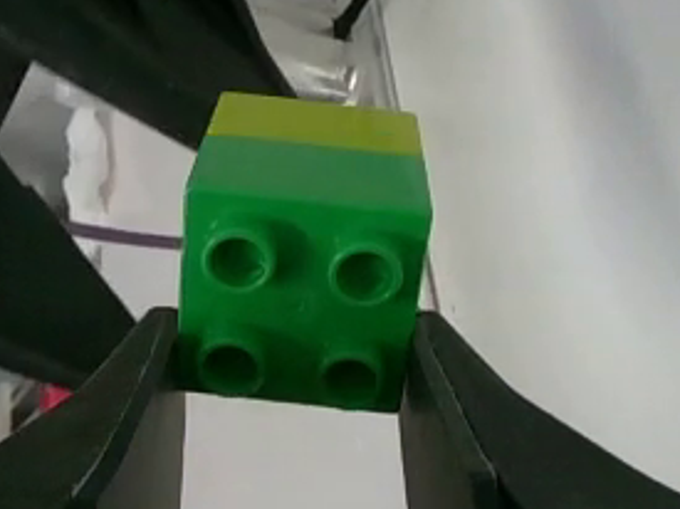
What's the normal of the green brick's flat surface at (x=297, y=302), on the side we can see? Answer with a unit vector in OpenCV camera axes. x=-0.01, y=0.45, z=-0.89
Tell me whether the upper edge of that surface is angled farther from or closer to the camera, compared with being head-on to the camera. closer
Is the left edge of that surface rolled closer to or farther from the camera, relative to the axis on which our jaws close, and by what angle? farther by 2°
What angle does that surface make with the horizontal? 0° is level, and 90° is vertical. 66°
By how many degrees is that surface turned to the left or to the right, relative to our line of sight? left by 3°
